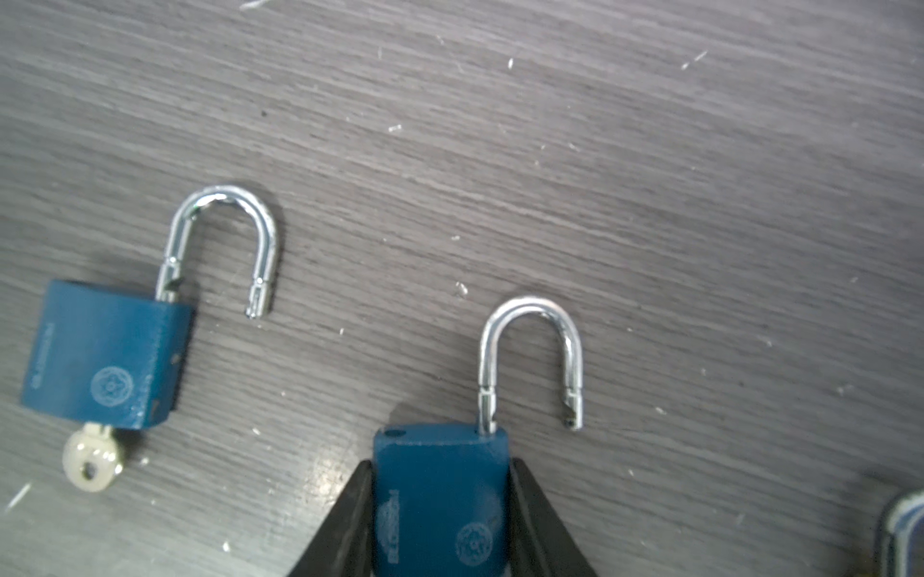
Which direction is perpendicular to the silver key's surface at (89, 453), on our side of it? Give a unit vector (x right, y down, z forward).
x=0.00, y=-0.04, z=-1.00
